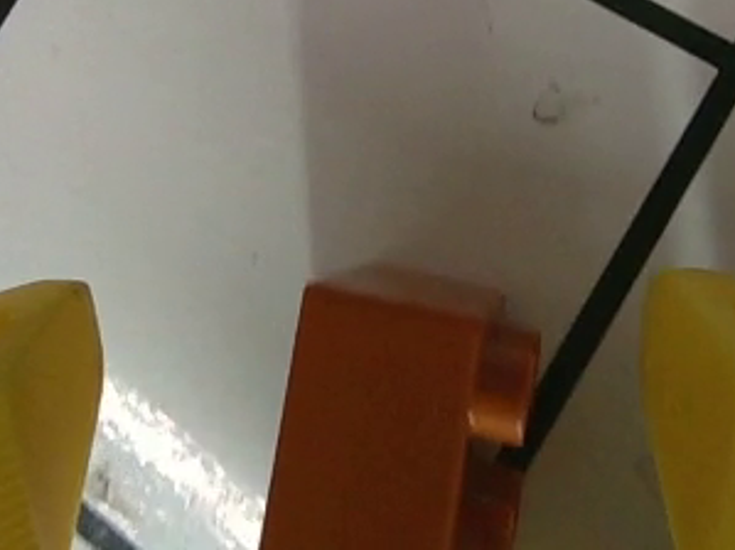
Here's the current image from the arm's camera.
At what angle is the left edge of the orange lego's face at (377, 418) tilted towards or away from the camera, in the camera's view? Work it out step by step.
Normal (right, down, forward): (-0.19, 0.12, -0.98)
Result: Away from the camera by 11 degrees.
